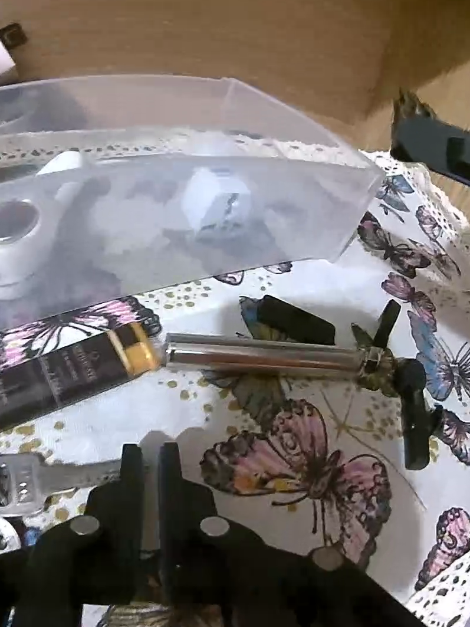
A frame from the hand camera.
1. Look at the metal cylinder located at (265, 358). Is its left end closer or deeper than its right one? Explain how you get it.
Ends: left (165, 349); right (365, 367)
Axis, right to left (right, down, forward): x=-0.94, y=-0.10, z=-0.33
Result: closer
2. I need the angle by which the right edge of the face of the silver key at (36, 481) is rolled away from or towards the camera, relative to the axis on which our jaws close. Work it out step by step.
Normal (right, down, forward): x=0.29, y=-0.68, z=-0.68
Line between the fingertips: x=0.97, y=0.02, z=0.23
Result: away from the camera by 7 degrees
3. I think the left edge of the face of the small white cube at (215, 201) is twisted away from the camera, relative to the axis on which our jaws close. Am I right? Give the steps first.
Normal (right, down, forward): x=0.50, y=0.76, z=-0.41
Line between the fingertips: x=0.97, y=0.02, z=0.23
Result: no
